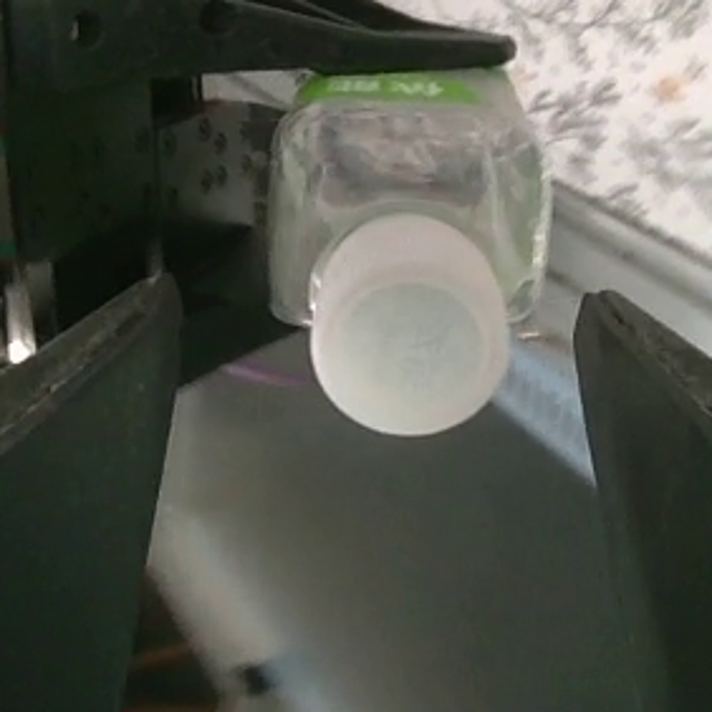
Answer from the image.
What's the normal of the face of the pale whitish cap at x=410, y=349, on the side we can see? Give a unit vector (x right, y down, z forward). x=-0.09, y=0.45, z=-0.89
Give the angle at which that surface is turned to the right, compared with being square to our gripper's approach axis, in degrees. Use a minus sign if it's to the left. -4
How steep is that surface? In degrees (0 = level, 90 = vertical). 51 degrees.
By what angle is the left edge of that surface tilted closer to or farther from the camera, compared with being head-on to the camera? 3 degrees farther.
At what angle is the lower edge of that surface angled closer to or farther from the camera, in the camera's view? 26 degrees farther.
